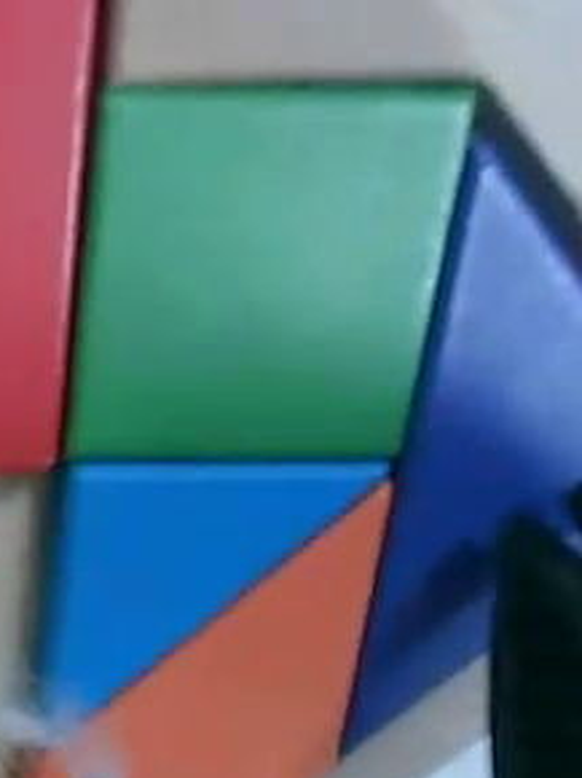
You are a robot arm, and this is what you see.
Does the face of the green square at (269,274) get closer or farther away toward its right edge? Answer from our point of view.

Farther away.

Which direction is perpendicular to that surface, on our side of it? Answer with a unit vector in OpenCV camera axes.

[0.39, 0.19, -0.90]

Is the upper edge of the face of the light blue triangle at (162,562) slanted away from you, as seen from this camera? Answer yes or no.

No.

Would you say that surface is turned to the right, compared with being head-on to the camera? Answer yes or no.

Yes.

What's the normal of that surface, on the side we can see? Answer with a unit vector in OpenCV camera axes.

[0.37, 0.21, -0.90]

